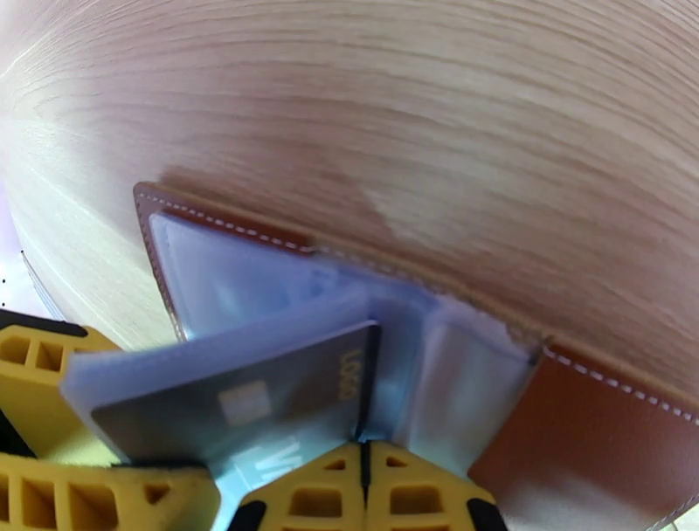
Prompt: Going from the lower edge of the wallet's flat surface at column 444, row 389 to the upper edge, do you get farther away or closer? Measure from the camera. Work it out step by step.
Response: Normal (right, down, forward): x=-0.47, y=0.42, z=-0.78
Result: closer

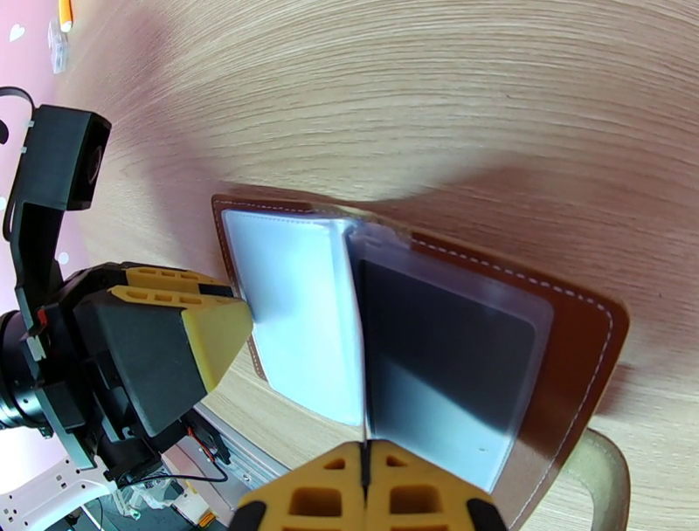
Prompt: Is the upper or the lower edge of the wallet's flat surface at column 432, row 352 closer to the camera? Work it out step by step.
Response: Normal (right, down, forward): x=-0.62, y=0.33, z=-0.71
Result: upper

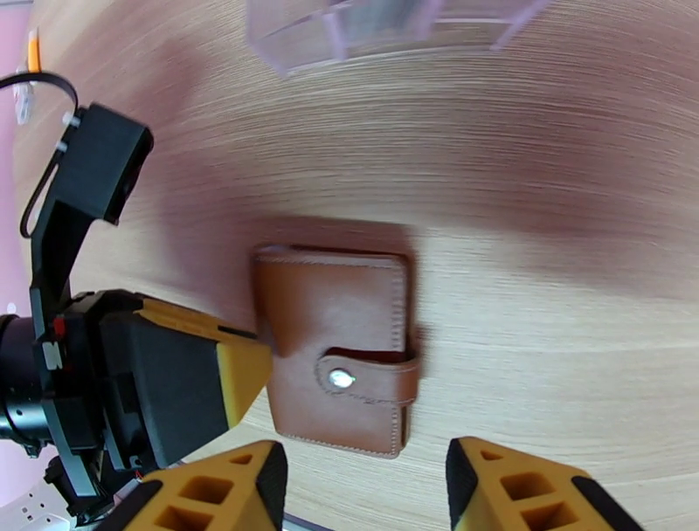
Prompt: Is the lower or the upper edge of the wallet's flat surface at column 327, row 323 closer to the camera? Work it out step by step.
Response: Normal (right, down, forward): x=-0.36, y=0.22, z=-0.91
Result: upper

